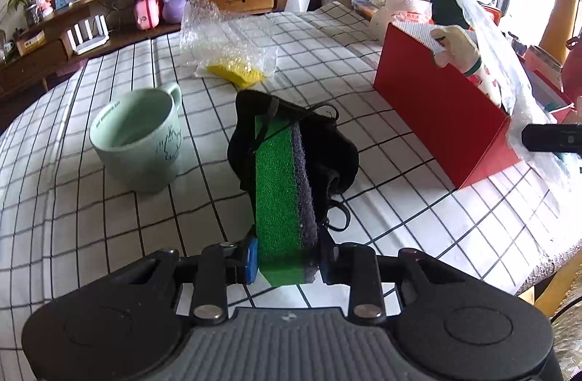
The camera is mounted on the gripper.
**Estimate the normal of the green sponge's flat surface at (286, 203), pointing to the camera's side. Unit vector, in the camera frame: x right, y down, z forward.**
[-0.12, -0.48, -0.87]

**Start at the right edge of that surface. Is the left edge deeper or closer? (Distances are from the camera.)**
deeper

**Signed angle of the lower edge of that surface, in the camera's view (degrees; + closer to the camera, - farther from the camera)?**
26

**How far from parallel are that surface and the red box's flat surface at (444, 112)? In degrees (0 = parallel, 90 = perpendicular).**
79°

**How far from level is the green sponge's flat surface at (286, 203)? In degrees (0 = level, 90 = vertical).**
11°

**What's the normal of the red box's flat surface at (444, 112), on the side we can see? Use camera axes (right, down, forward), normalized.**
[-0.95, 0.22, -0.22]

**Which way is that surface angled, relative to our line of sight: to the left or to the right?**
left

